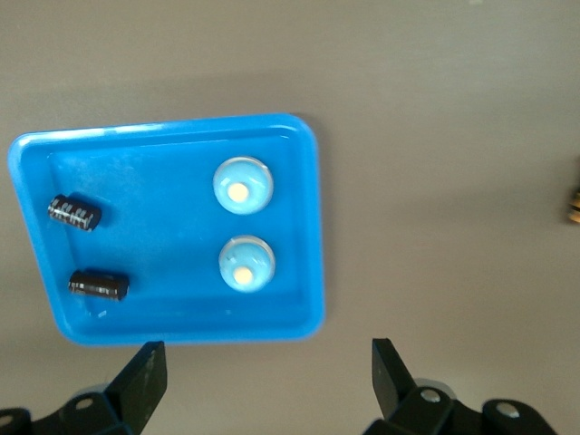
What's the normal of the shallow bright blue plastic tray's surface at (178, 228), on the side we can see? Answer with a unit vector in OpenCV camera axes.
(-0.05, 0.29, -0.96)
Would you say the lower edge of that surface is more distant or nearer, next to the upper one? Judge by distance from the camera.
More distant
